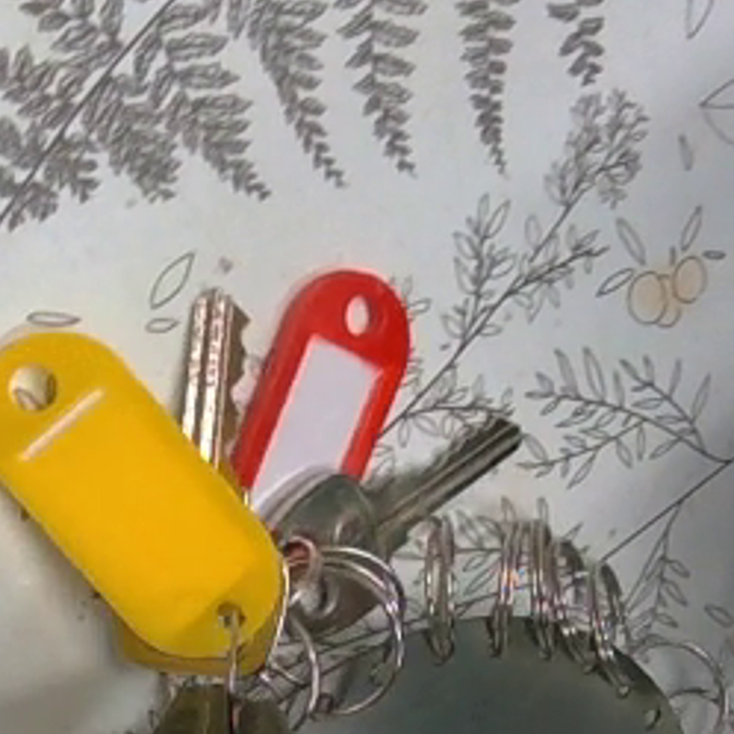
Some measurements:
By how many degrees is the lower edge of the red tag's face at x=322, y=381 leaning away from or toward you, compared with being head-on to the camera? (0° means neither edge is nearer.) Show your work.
Normal (right, down, forward): x=0.58, y=0.06, z=-0.81
Result: Away from me by 5°.
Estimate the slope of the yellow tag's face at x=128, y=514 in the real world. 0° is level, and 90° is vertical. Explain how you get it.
Normal (right, down, forward): x=0.30, y=-0.05, z=-0.95
Up: x=0.56, y=0.06, z=-0.82
Result: 18°.
